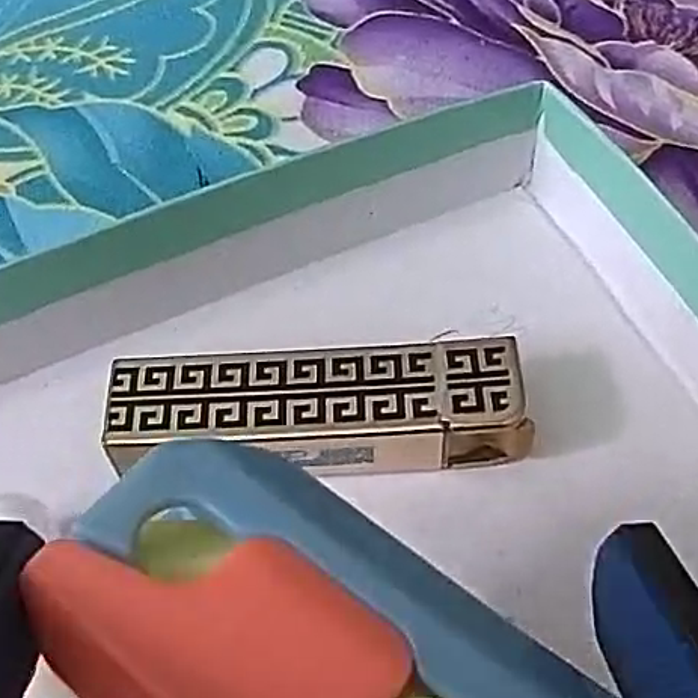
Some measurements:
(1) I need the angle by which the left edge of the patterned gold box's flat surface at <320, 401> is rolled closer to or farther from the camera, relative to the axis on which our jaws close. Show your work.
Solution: Normal (right, down, forward): (-0.06, -0.55, -0.83)
Line between the fingertips: (1.00, 0.00, 0.04)
Result: 5 deg farther
